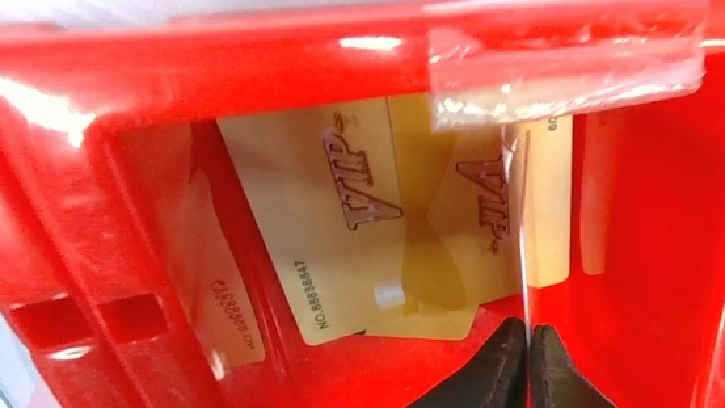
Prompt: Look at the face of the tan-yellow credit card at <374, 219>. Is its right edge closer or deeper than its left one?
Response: deeper

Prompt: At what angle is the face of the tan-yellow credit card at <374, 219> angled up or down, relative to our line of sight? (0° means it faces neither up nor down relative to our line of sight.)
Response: 25 degrees down

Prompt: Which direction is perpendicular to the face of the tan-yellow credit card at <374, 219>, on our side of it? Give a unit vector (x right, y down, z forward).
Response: [0.12, 0.40, -0.91]

